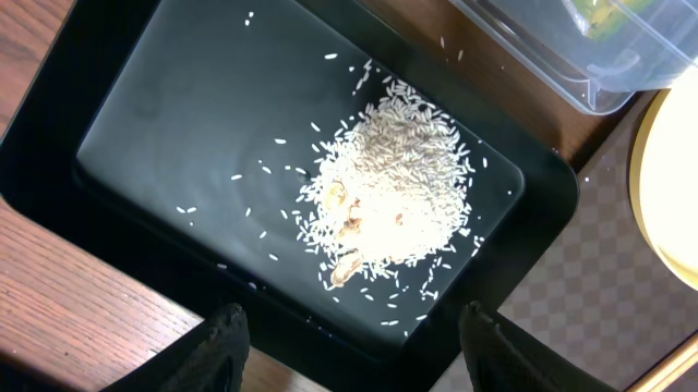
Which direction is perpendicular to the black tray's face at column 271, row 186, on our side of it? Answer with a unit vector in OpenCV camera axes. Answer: x=0.02, y=0.19, z=-0.98
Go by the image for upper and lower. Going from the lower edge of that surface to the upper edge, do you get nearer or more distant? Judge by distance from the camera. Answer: Nearer
